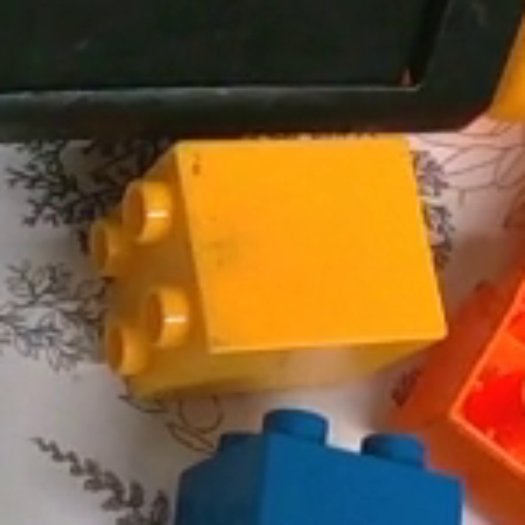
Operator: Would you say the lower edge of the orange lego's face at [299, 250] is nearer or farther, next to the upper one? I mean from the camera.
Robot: Nearer.
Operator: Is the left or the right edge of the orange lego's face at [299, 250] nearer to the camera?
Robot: Left.
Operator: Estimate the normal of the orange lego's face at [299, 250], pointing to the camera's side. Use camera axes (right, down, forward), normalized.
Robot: (0.42, -0.31, -0.85)
